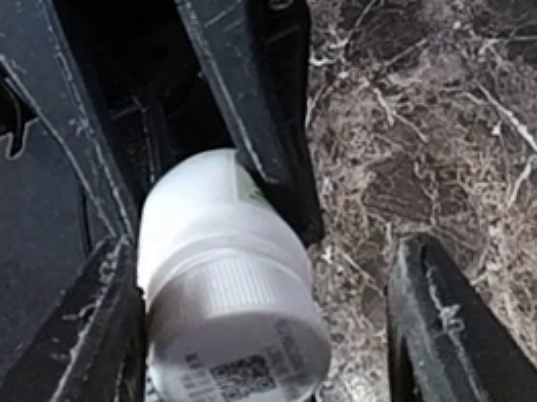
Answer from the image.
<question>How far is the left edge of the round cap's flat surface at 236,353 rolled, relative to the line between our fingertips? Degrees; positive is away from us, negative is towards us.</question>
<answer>-10</answer>
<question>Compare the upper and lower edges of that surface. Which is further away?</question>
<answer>the lower edge</answer>
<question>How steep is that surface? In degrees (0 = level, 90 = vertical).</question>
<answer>75 deg</answer>
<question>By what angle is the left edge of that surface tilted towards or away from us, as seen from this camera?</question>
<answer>10 deg towards us</answer>
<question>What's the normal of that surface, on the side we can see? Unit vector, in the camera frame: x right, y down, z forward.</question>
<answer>[0.17, 0.46, -0.87]</answer>
